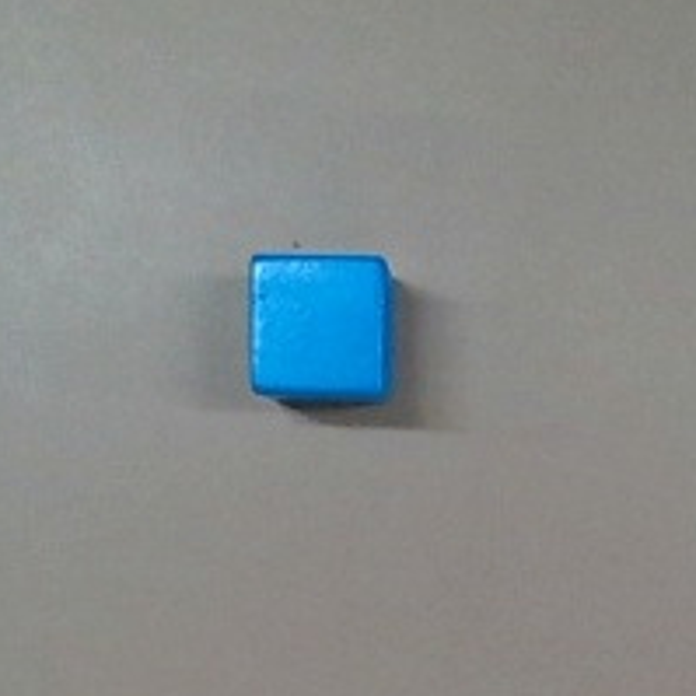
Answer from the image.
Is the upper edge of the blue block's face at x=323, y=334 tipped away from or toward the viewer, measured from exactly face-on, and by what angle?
5 degrees away
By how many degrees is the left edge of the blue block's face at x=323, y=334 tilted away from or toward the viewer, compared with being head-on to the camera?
4 degrees away
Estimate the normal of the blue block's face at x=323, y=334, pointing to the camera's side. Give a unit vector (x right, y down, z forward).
(-0.06, -0.07, -1.00)
